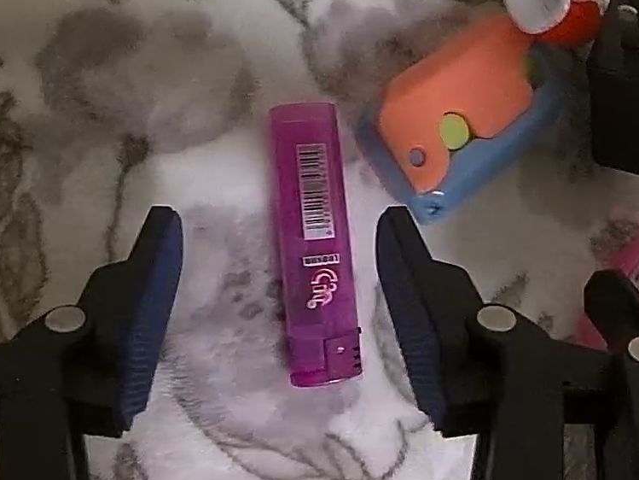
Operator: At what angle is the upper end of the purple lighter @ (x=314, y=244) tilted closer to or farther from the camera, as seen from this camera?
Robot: closer by 4°
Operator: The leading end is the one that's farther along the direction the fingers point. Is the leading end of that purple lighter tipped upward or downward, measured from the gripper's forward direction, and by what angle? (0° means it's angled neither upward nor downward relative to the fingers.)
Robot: up by 60°
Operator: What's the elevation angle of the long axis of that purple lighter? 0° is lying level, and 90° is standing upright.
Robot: 2°
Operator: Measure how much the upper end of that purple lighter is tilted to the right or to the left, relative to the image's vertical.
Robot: left by 5°
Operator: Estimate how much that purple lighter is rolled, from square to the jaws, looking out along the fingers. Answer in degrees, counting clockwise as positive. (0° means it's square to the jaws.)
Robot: -5
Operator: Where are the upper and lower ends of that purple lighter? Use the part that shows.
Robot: (x=302, y=102) and (x=325, y=384)
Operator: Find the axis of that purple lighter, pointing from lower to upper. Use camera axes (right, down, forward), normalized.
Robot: [-0.09, -0.99, -0.05]
